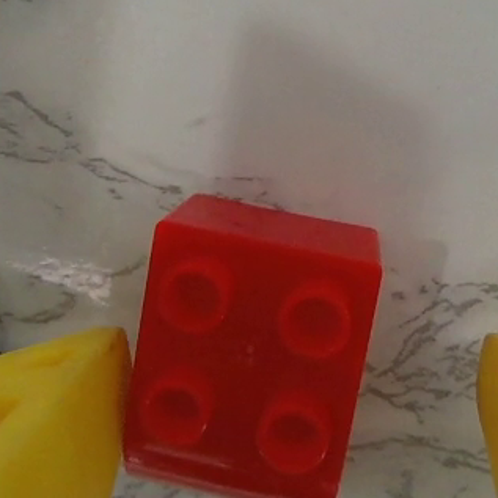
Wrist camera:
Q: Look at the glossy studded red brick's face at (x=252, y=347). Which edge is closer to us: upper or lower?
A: The upper edge
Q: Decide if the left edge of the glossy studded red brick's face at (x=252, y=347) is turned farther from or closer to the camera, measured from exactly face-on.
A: Farther from the camera
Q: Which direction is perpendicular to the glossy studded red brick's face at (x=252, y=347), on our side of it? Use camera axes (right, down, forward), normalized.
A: [-0.17, 0.31, -0.94]
